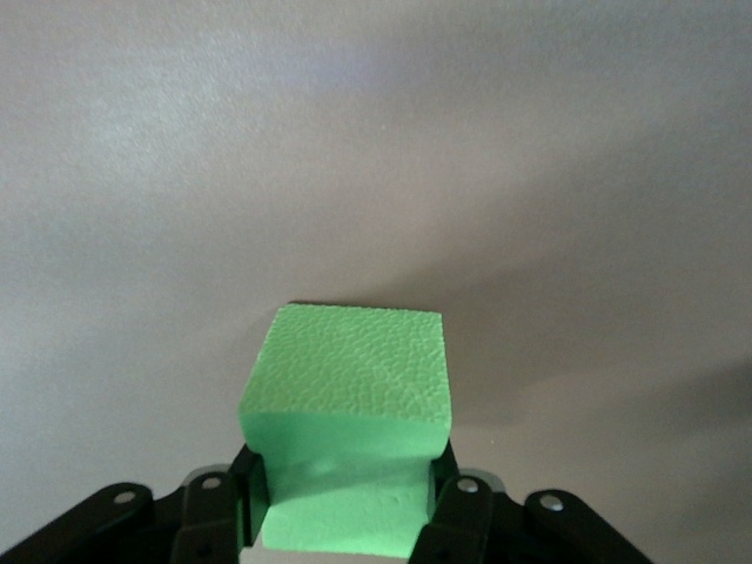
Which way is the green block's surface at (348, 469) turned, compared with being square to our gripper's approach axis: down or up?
Down.

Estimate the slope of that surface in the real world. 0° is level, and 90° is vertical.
2°.

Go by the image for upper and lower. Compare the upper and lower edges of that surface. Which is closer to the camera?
Upper.

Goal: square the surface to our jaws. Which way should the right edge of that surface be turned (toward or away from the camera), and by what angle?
Turn it away from the camera by 2°.

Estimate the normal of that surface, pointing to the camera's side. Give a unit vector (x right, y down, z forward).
[-0.03, 0.39, -0.92]

